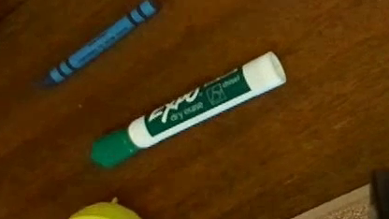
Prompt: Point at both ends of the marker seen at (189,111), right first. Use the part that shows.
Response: (282,66) and (90,159)

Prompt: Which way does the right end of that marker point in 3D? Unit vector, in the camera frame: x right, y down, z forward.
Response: (0.82, -0.41, -0.40)

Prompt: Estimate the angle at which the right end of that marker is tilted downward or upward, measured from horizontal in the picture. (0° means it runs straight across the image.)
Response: Upward by 26 deg.

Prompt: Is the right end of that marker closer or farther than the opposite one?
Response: Closer.

